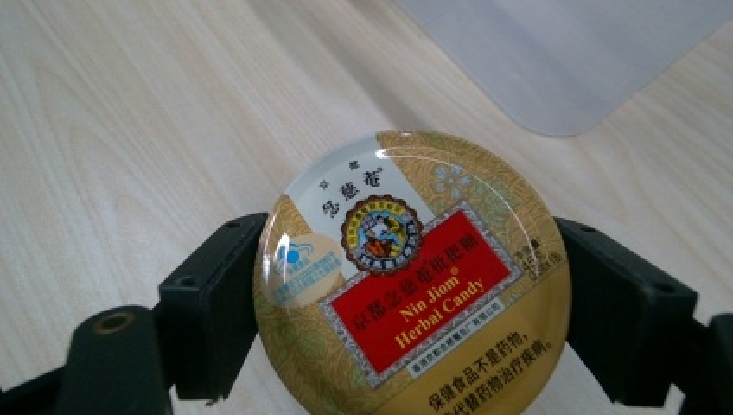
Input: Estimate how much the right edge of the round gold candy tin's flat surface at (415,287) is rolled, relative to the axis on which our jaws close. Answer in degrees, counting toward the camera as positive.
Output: 1
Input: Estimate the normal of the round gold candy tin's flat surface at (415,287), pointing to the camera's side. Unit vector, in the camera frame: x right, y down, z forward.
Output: x=0.00, y=-0.24, z=-0.97
